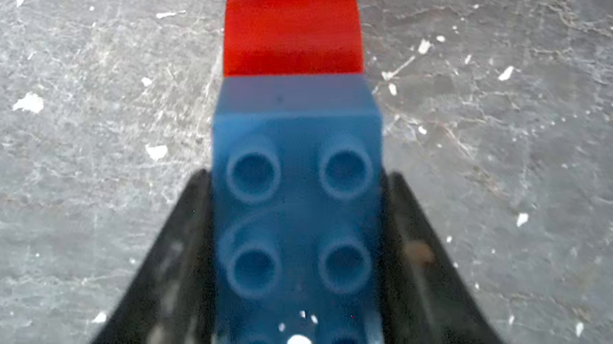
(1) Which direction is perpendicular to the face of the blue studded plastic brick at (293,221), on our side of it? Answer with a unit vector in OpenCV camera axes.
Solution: [-0.01, 0.40, -0.91]
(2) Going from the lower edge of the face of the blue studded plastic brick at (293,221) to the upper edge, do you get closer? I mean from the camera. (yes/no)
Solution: yes
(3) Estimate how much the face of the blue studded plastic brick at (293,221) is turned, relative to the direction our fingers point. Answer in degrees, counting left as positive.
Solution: 1
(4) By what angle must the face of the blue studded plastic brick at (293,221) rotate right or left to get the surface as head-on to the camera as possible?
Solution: turn it 2 deg right
